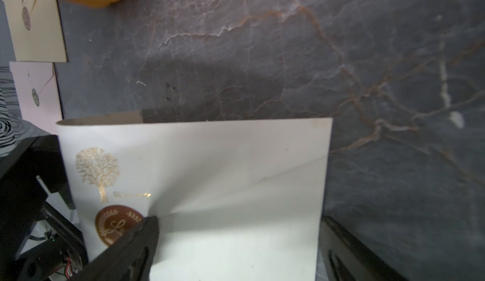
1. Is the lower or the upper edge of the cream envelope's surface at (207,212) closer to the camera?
the upper edge
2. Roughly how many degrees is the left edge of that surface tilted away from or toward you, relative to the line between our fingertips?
toward me by 1°
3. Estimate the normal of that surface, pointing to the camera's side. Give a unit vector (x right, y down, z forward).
(0.03, 0.20, -0.98)
